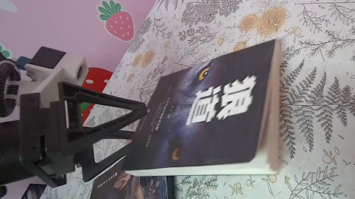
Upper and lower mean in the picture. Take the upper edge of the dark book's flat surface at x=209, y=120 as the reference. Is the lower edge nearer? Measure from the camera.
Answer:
Yes.
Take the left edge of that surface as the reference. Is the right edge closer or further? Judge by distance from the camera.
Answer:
Closer.
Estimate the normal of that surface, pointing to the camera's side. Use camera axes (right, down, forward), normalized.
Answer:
(-0.71, -0.51, -0.48)
